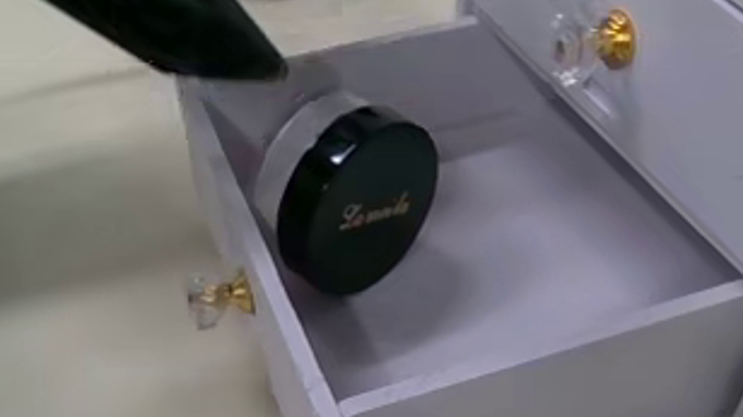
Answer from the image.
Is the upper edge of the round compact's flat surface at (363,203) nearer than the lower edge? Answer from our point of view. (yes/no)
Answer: Yes
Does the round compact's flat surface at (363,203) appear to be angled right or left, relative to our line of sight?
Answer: Right
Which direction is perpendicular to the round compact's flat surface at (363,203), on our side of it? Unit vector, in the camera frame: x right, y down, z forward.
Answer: x=0.70, y=0.45, z=-0.55
